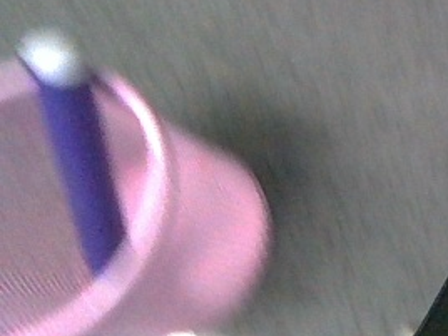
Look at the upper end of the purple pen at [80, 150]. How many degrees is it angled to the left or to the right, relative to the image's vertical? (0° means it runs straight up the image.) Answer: left by 16 degrees
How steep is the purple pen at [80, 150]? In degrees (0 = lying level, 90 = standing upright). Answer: 40 degrees
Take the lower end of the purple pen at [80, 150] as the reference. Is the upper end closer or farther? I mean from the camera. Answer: closer
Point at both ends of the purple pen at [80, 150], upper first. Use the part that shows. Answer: [46, 31] and [113, 268]
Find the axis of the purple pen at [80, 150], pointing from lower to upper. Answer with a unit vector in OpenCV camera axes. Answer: [-0.22, -0.92, -0.32]
